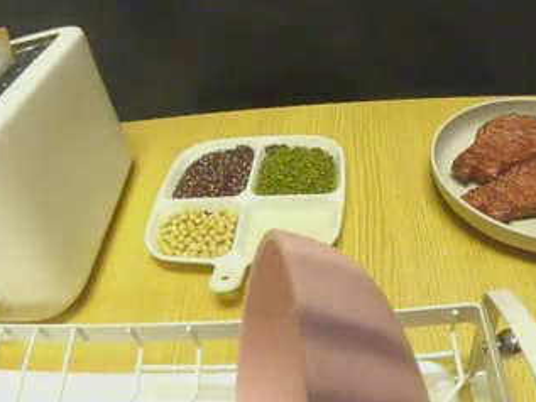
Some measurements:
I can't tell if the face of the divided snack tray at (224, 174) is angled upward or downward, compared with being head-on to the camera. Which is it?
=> Upward
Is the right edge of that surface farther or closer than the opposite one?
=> Closer
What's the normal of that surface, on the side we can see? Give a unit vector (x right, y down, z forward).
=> (-0.16, -0.75, -0.64)
